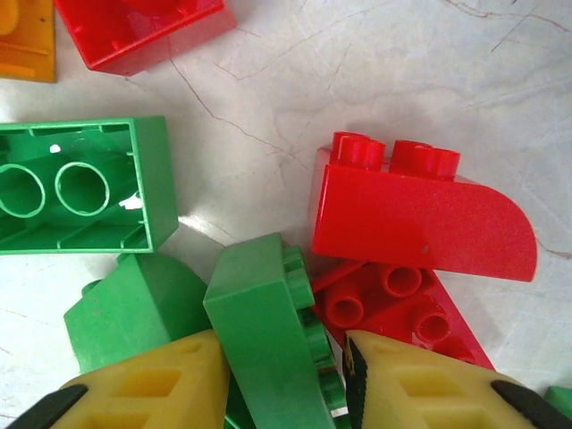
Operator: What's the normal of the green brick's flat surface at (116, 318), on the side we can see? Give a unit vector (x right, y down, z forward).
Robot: x=-0.38, y=-0.14, z=-0.91
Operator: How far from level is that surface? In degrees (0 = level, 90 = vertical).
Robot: 33°
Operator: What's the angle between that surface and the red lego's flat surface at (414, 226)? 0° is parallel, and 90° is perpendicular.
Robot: 31°
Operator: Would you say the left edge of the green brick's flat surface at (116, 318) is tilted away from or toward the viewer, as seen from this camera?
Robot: Away from the viewer
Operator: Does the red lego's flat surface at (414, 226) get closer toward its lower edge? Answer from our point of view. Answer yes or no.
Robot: No
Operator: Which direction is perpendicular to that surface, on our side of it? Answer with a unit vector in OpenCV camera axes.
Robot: x=-0.03, y=0.27, z=-0.96
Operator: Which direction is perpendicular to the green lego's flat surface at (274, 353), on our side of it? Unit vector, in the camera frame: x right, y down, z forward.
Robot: x=0.00, y=0.26, z=-0.96
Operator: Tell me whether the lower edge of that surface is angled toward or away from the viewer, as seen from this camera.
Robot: Away from the viewer
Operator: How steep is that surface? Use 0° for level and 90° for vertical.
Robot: 2°
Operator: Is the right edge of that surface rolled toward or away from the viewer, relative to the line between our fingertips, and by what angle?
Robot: 0°
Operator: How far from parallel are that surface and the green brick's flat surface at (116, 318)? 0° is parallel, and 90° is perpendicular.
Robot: 32°
